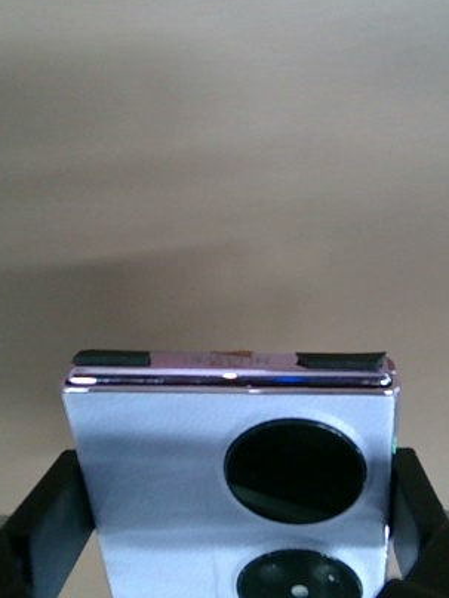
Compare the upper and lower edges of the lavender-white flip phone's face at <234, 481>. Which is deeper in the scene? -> Lower.
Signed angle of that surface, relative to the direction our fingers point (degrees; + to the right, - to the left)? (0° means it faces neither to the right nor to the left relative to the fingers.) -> -5
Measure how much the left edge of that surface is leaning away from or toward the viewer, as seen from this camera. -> 11 deg away.
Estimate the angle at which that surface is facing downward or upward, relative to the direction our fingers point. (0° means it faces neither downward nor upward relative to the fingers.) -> 17 deg down.
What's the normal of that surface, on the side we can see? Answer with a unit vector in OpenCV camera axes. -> x=-0.16, y=0.46, z=-0.87
